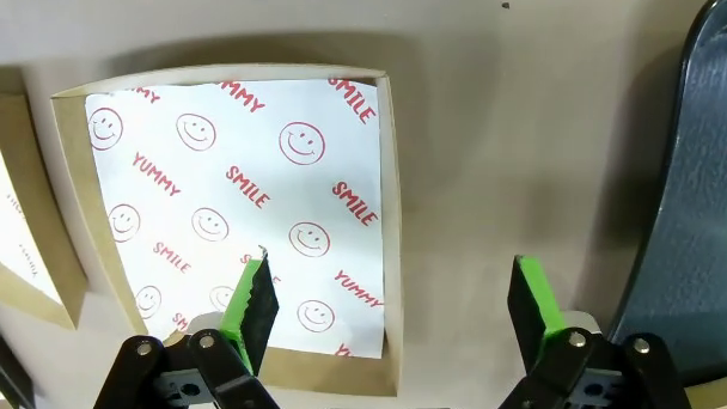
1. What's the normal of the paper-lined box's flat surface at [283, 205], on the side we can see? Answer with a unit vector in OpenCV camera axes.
[-0.14, 0.50, -0.85]
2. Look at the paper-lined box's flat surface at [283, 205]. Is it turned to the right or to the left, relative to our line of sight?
Left
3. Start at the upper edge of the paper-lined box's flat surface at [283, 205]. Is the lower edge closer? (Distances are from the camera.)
No
